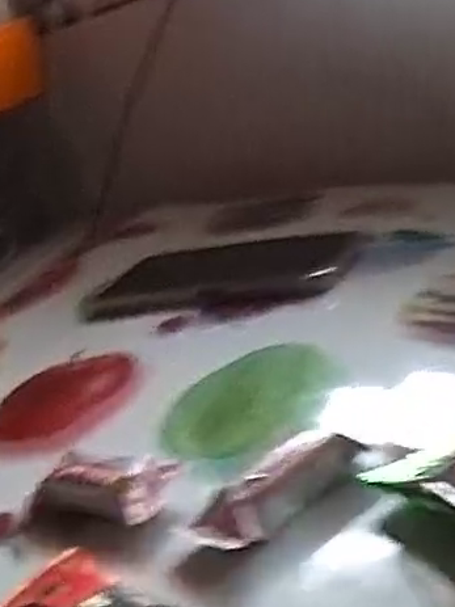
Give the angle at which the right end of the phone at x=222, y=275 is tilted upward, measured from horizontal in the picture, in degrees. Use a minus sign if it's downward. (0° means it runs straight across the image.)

8

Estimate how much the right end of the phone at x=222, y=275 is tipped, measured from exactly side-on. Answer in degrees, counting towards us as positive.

27

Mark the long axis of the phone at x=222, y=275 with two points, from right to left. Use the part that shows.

x=367, y=257 and x=79, y=300

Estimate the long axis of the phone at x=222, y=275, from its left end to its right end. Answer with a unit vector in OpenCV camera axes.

[0.89, -0.10, -0.44]

